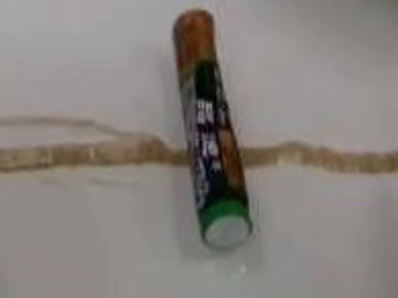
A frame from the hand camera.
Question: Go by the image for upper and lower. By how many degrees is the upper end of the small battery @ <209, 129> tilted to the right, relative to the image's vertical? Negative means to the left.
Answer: -10

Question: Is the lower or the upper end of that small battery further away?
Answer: The upper end

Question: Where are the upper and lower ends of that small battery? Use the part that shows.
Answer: <188, 12> and <230, 249>

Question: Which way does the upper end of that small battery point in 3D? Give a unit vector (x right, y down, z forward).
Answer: x=-0.17, y=-0.79, z=0.59

